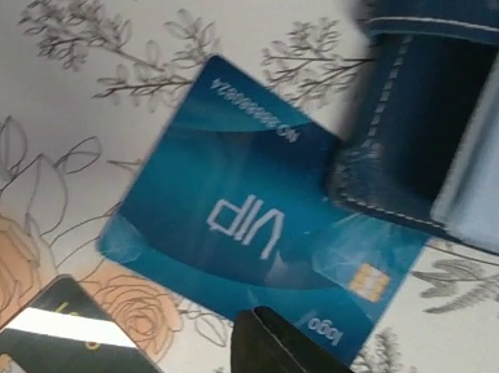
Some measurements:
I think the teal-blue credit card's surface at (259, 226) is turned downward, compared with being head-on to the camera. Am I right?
yes
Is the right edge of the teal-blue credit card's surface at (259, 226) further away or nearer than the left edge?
further away
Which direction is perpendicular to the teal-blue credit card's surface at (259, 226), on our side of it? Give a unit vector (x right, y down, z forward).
x=0.51, y=0.26, z=-0.82
